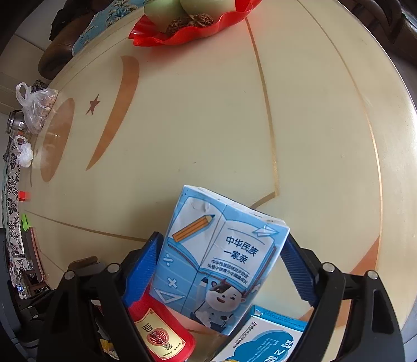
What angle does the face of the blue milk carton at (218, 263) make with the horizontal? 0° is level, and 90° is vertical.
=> 2°
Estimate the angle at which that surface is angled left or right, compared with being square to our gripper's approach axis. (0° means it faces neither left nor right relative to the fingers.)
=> 12° left
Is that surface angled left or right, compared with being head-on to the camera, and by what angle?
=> 13° left
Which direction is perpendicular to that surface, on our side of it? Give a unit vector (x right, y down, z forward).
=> [-0.26, -0.10, -0.96]
